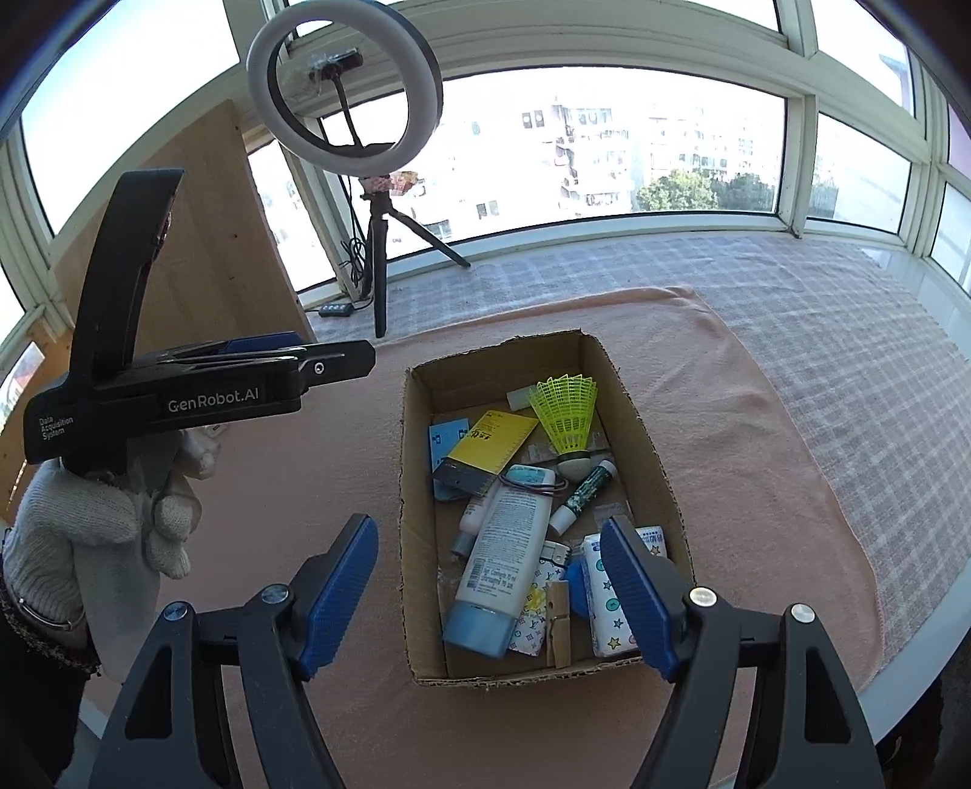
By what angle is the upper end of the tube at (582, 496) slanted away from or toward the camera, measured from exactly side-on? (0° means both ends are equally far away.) 22 deg away.
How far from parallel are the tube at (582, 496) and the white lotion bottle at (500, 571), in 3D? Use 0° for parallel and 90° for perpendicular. 27 deg.
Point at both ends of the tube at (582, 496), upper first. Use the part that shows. (611, 462) and (552, 530)
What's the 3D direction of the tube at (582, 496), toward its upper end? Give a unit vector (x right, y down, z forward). [0.70, -0.60, 0.38]
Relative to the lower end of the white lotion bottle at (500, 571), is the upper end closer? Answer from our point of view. No.
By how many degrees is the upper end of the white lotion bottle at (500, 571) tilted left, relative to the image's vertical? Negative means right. -18
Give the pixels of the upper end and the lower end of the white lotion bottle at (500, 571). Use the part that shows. (526, 489) and (473, 651)
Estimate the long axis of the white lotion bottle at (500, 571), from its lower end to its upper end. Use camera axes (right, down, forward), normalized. [0.31, -0.73, 0.61]
